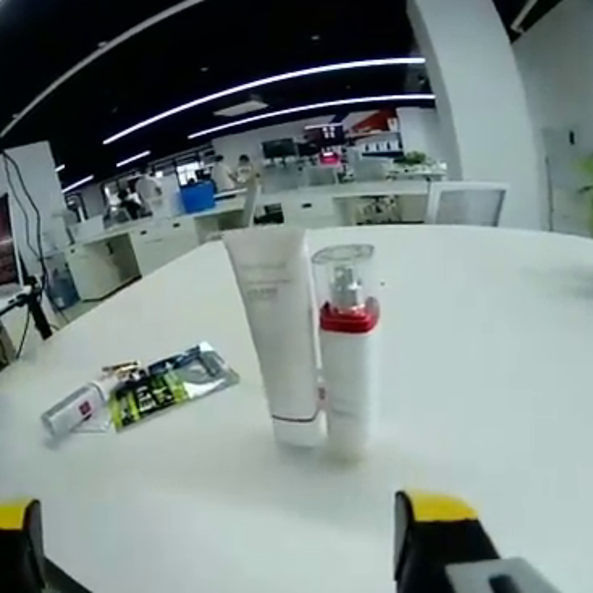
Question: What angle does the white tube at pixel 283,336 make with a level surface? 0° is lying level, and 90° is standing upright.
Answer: 86 deg

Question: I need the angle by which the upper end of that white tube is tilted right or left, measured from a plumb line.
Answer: 0 deg

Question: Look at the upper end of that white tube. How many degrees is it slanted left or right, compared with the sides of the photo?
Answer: left by 10 deg

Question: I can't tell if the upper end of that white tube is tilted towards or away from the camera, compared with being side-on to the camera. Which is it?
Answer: towards the camera

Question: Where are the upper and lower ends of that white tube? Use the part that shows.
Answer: 260,225 and 301,448

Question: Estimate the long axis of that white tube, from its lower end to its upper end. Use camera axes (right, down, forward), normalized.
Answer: x=-0.16, y=-0.94, z=-0.29

